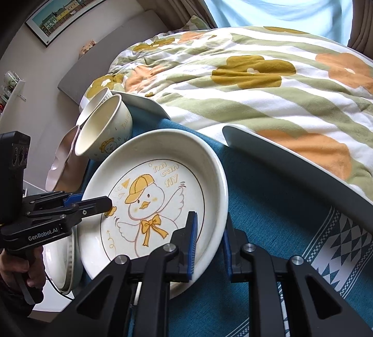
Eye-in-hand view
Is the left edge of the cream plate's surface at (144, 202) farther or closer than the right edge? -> Farther.
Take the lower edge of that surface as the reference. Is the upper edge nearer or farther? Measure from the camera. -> Farther.
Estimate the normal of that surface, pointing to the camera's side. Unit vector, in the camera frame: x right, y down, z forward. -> [-0.37, -0.49, -0.79]
